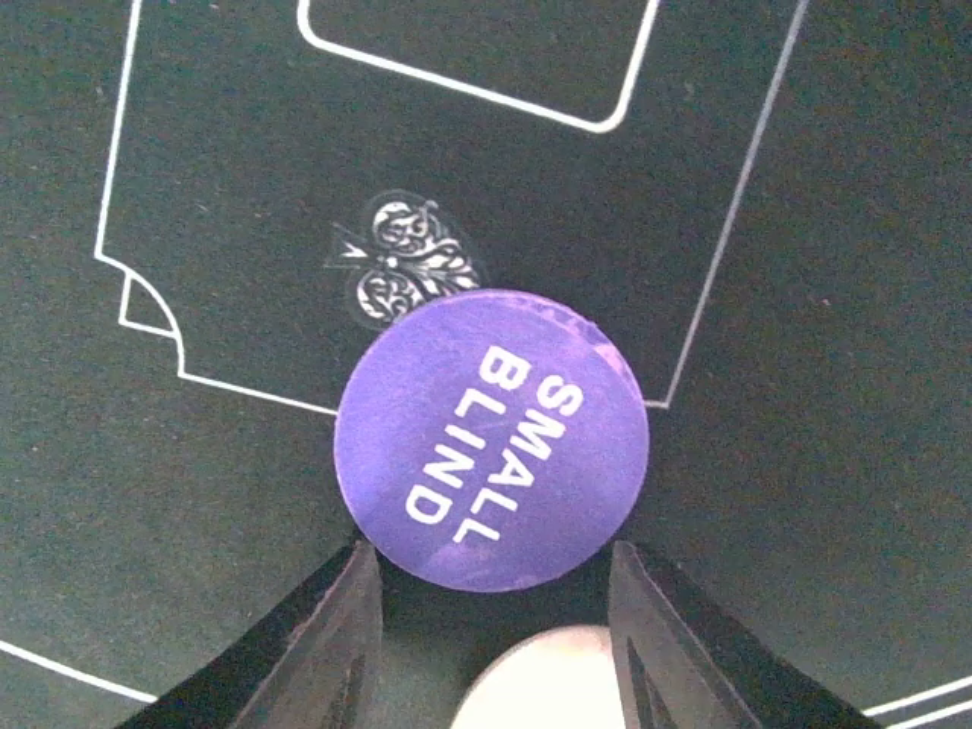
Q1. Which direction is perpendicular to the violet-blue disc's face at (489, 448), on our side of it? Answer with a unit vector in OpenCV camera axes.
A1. x=0.04, y=0.21, z=-0.98

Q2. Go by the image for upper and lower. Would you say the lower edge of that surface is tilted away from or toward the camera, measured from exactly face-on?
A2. Away.

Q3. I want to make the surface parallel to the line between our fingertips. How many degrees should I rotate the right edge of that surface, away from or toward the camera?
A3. Turn it toward the camera by 3 deg.

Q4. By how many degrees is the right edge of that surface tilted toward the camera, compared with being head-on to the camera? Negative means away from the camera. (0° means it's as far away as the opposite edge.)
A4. -3

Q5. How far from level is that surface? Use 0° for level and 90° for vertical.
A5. 1 deg.

